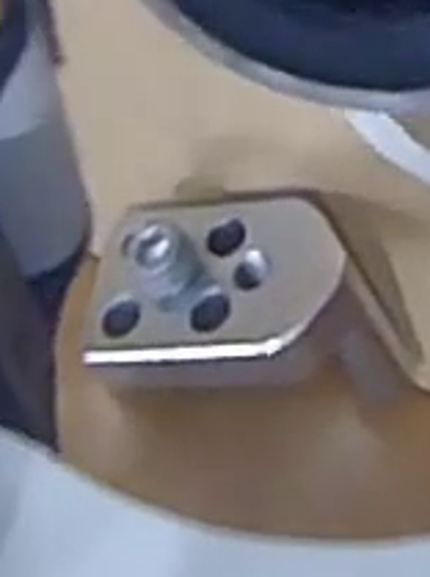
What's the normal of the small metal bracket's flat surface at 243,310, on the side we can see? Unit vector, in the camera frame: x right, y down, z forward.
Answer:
[-0.36, -0.37, -0.86]
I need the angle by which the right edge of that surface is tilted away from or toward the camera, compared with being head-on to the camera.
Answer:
21° toward
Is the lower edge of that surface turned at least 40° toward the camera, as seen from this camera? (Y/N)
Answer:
N
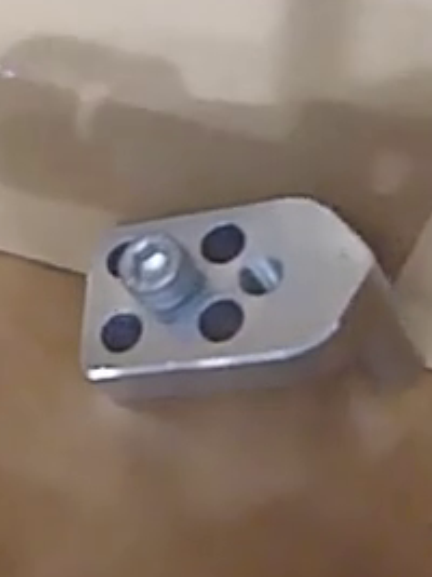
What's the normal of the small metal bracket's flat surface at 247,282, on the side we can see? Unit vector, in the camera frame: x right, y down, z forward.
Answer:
[-0.30, -0.32, -0.90]
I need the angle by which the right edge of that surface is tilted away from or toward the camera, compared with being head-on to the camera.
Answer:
17° toward
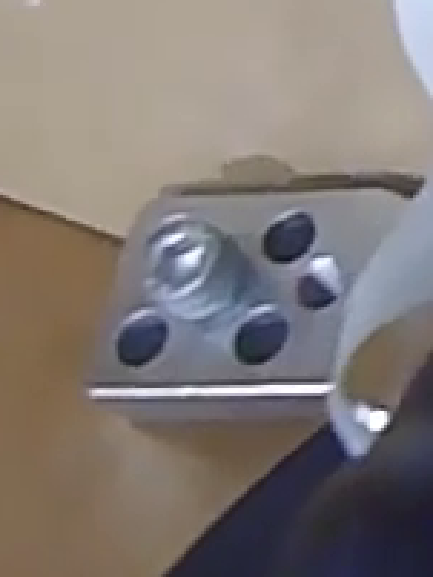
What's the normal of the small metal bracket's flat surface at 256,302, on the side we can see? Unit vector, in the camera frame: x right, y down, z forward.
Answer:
[-0.50, -0.33, -0.80]
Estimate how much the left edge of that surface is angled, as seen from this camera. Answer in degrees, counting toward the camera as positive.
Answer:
-30
